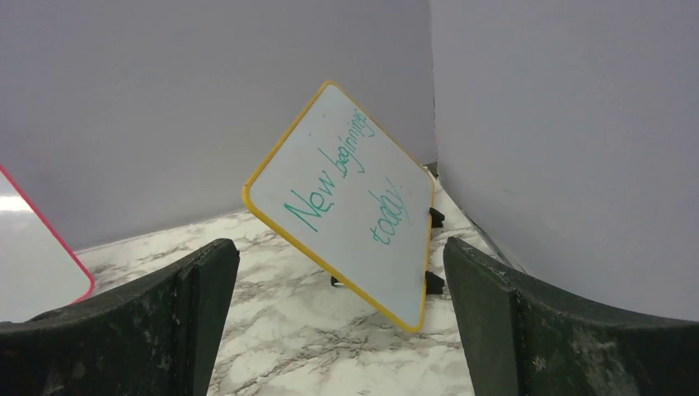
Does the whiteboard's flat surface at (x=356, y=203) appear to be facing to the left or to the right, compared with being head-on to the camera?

Right.

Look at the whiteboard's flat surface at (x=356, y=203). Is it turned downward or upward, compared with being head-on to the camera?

Up.

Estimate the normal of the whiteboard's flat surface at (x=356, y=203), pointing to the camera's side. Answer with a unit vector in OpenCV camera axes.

[0.65, -0.49, -0.58]

